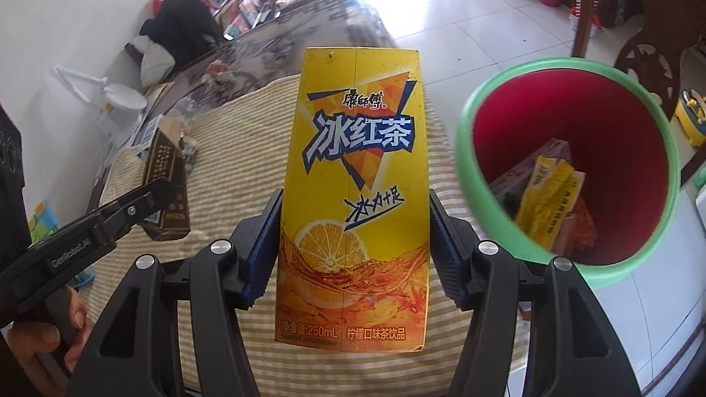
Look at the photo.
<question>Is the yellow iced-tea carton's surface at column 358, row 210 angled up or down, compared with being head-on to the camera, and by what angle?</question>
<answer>up by 5°</answer>
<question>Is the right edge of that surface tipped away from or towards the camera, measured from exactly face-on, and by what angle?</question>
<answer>towards the camera by 2°</answer>
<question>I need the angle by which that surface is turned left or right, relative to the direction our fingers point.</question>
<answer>left by 3°</answer>
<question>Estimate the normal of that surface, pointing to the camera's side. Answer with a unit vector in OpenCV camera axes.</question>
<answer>[-0.05, -0.13, -0.99]</answer>
